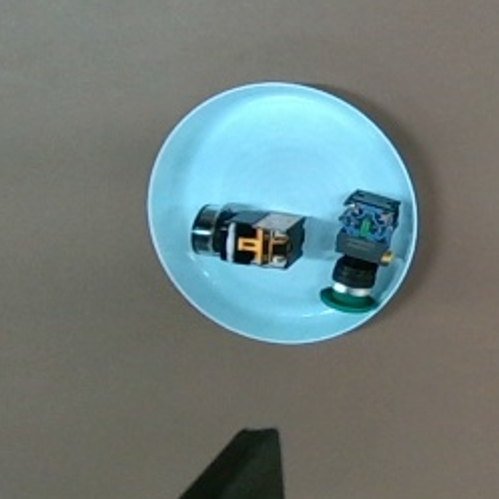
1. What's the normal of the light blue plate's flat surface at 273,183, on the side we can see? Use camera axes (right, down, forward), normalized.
x=-0.35, y=0.28, z=-0.89
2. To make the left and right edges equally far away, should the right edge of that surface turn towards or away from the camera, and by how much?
turn it away from the camera by 20°
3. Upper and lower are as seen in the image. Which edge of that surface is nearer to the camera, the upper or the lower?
upper
